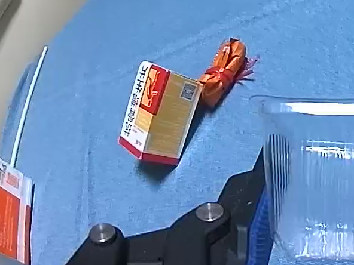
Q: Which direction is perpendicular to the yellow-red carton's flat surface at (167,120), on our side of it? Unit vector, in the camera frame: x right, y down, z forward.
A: x=0.57, y=0.30, z=-0.76
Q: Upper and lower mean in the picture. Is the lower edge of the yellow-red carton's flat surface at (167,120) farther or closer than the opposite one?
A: Farther.
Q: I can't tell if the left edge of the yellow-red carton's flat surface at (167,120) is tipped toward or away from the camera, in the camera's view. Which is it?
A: Toward.
